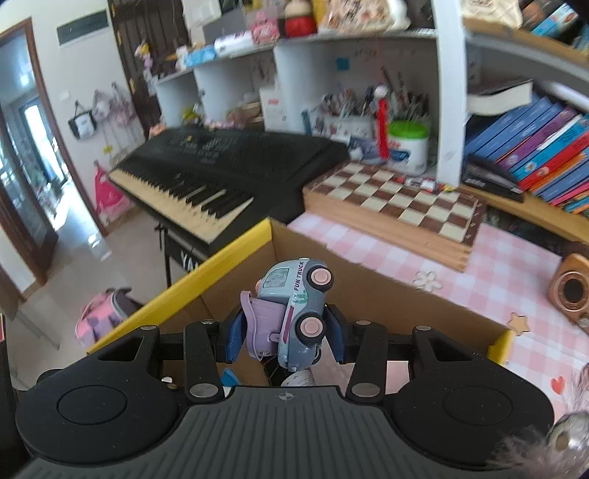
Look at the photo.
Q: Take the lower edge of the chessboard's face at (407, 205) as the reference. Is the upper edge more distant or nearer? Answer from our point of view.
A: More distant.
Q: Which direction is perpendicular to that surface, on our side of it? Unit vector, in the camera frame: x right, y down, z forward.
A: x=-0.15, y=-0.77, z=-0.62
